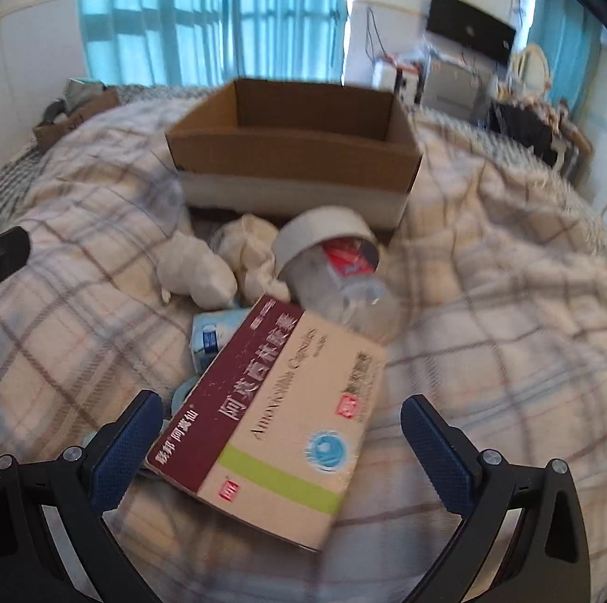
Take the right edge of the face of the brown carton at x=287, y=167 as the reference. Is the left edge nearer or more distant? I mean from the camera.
More distant.
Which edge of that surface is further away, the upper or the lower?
The lower edge.
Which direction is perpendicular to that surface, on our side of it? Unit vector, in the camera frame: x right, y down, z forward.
(-0.14, 0.81, -0.57)
